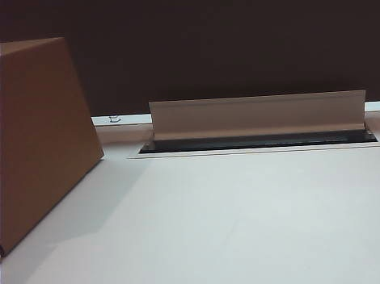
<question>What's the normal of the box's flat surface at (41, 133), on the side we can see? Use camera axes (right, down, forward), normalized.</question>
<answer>(0.96, -0.07, -0.27)</answer>
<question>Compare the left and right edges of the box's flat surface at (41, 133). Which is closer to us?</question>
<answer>the left edge</answer>
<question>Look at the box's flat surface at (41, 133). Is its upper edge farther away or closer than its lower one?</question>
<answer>farther away</answer>
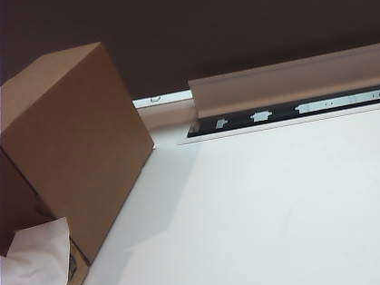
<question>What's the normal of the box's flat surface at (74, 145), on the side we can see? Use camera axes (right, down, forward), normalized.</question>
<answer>(0.91, -0.18, -0.38)</answer>
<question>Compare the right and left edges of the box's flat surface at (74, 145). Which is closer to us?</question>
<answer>the left edge</answer>
